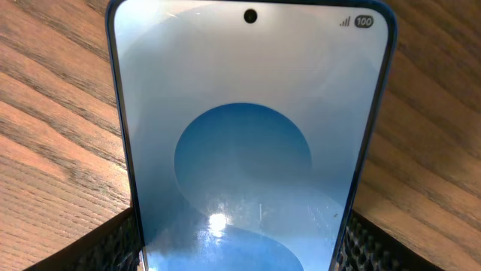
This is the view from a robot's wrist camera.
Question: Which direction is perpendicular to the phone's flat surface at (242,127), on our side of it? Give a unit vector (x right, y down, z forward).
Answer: (-0.04, 0.38, -0.92)

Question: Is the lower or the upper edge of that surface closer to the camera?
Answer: The upper edge.

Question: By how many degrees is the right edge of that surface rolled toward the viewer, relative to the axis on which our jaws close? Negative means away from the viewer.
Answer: 2

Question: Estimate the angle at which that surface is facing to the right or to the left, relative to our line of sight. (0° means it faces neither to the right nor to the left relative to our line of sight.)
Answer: 2 degrees to the left.

